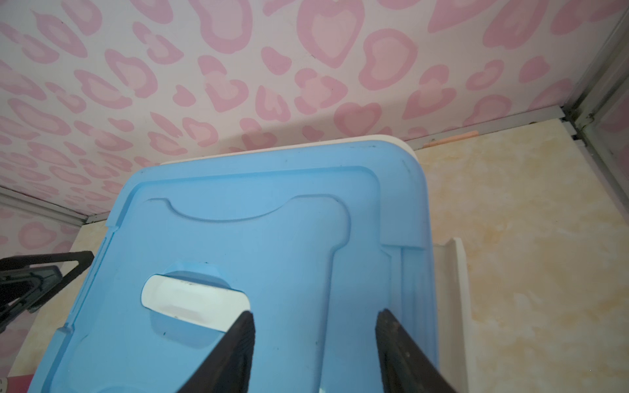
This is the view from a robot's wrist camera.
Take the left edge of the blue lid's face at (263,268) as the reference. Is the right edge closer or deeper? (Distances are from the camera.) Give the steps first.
Normal (right, down, forward): [-0.37, -0.42, -0.83]
Result: closer

